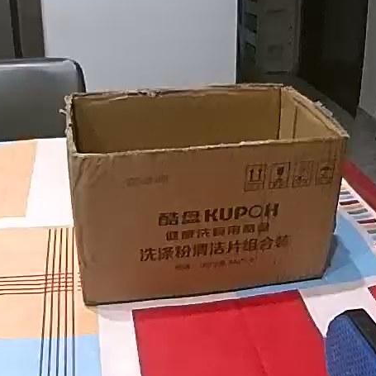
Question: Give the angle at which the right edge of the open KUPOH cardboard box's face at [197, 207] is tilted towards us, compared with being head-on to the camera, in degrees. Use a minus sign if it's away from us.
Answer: -15

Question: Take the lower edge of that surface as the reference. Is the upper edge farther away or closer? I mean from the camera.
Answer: closer

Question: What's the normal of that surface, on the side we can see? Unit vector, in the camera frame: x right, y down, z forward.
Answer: x=0.20, y=0.48, z=-0.85

